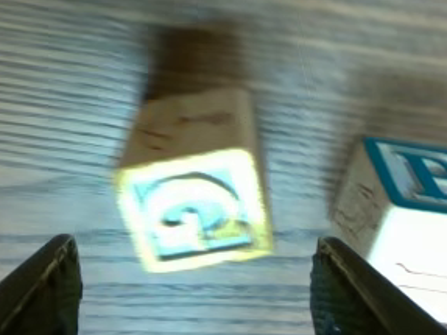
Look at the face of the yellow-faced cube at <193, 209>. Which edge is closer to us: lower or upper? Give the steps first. Normal (right, down, forward): x=-0.01, y=0.57, z=-0.82
Result: The upper edge
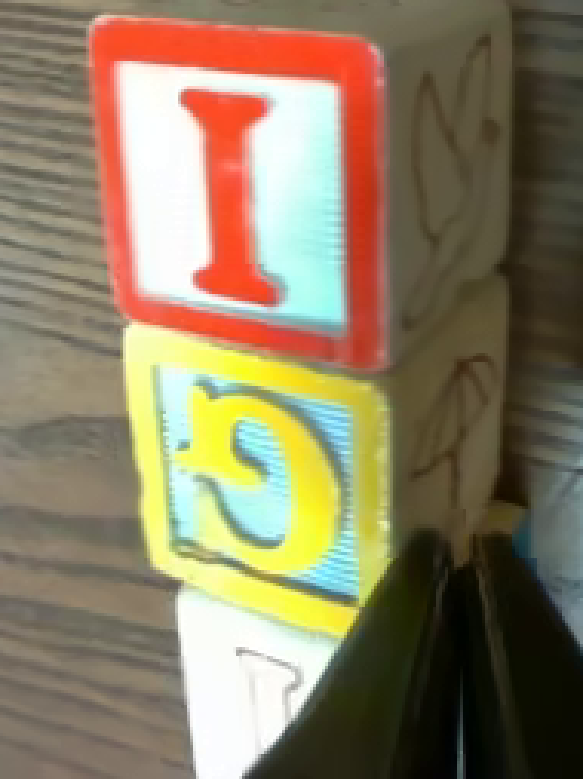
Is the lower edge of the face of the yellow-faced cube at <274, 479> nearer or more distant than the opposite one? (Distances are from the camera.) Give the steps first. Normal (right, down, forward): x=-0.51, y=0.42, z=-0.75
Result: More distant
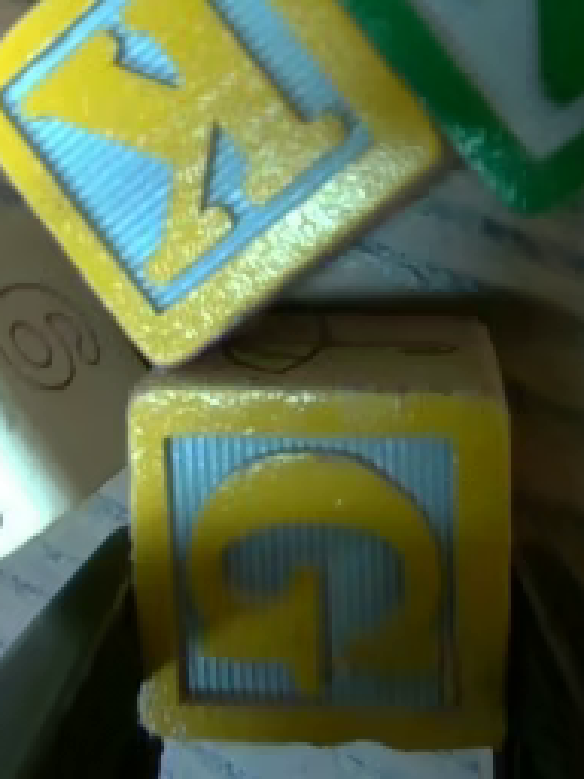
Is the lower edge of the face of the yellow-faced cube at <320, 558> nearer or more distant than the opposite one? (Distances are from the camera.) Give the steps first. Normal (right, down, forward): x=-0.13, y=0.27, z=-0.96
Result: More distant
